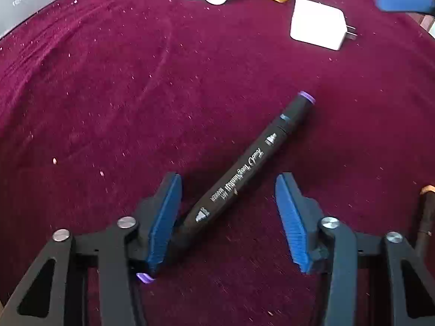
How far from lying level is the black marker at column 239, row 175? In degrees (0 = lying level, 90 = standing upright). 1 degree
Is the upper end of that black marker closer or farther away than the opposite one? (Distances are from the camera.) Farther away
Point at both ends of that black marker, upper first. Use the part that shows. column 308, row 94 and column 165, row 251
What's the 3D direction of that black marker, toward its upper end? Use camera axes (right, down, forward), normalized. [0.68, -0.70, 0.24]
